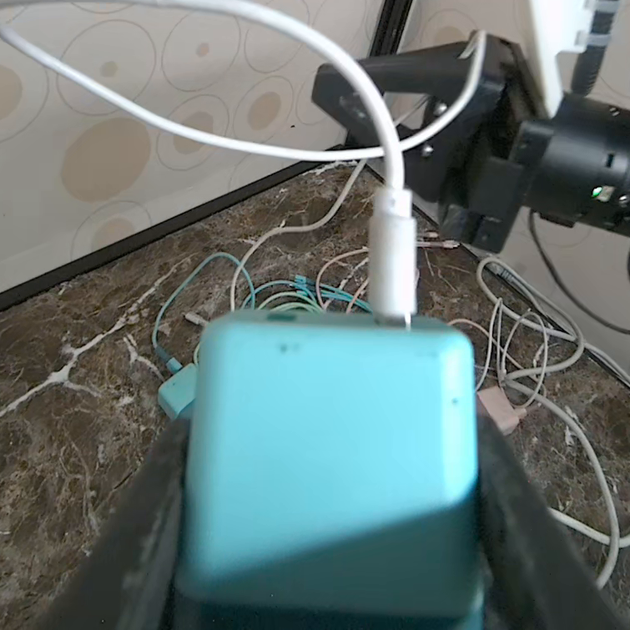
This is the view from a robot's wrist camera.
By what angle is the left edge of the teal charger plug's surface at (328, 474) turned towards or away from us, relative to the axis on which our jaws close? 1° away
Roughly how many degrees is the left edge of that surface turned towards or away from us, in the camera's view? 1° away
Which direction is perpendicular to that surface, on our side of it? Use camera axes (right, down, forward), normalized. [-0.03, 0.05, -1.00]
